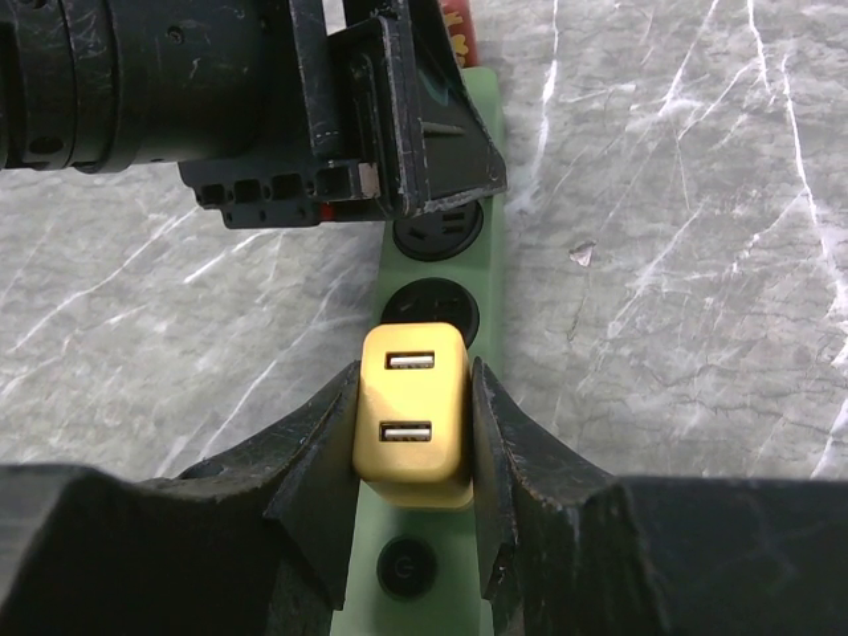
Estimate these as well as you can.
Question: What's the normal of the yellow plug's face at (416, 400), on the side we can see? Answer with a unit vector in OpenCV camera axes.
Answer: x=-0.14, y=-0.44, z=-0.89

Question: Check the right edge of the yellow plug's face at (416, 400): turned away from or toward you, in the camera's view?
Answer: Toward.

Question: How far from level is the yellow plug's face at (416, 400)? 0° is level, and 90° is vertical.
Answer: 6°.

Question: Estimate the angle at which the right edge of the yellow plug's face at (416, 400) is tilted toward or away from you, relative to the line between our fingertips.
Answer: 7° toward.

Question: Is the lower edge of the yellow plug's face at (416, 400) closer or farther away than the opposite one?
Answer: Closer.

